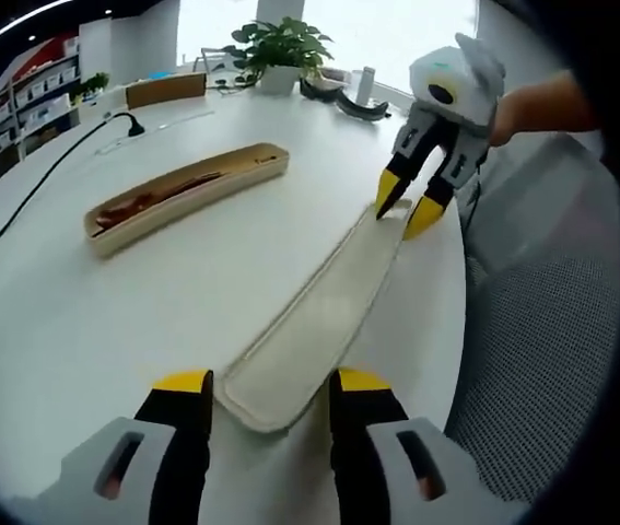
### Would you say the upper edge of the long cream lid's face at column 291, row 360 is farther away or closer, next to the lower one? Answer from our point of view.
Farther away

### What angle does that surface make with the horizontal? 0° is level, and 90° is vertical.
5°

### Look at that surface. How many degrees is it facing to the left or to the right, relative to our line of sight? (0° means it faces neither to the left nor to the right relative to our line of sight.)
5° to the right

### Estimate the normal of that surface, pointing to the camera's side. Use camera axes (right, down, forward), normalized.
[0.14, -0.68, -0.72]

